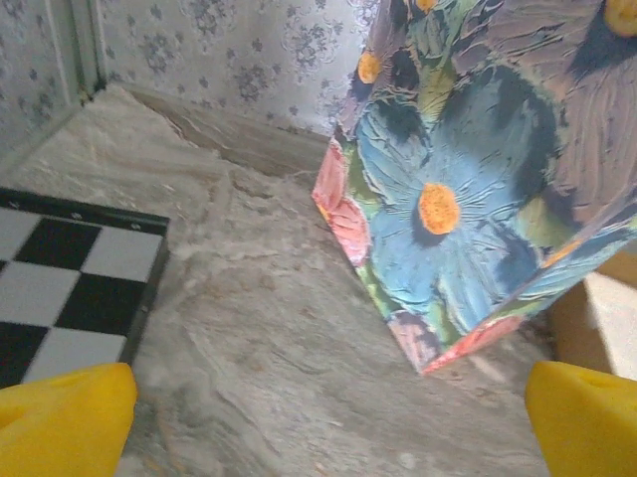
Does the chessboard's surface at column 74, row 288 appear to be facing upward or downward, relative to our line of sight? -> Upward
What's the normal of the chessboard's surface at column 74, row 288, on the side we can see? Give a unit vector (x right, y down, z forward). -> (0.27, -0.65, -0.71)
